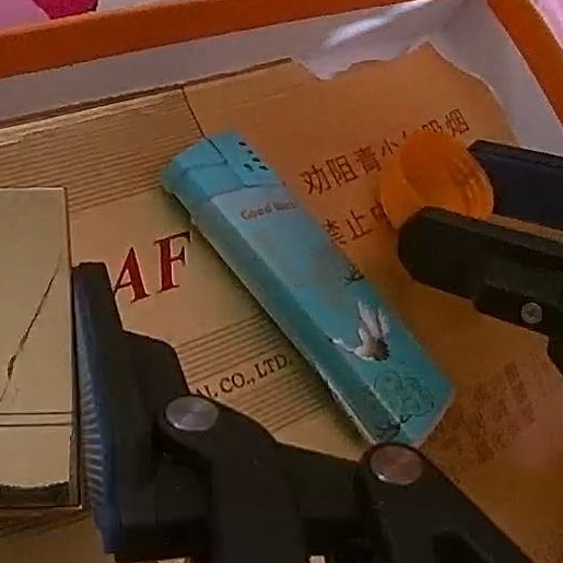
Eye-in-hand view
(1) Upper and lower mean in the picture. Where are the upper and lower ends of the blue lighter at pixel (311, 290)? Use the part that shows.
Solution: (189, 142) and (426, 439)
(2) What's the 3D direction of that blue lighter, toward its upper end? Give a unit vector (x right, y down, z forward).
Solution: x=-0.63, y=-0.77, z=0.03
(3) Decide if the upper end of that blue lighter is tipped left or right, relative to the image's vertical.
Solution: Left.
